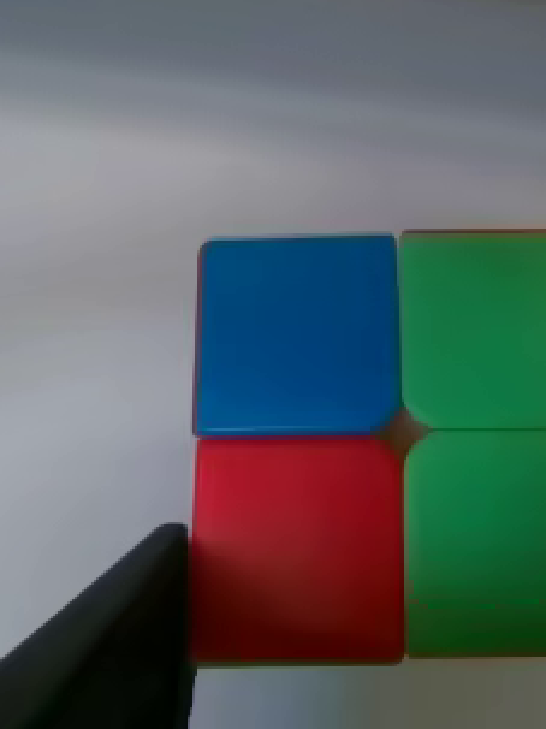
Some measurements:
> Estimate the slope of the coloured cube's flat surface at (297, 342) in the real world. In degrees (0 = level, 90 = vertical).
13 degrees
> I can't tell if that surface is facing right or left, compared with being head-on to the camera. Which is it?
left
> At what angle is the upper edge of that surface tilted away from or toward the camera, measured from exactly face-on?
11 degrees away from the camera
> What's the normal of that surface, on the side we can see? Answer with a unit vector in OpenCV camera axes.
x=-0.19, y=-0.17, z=-0.97
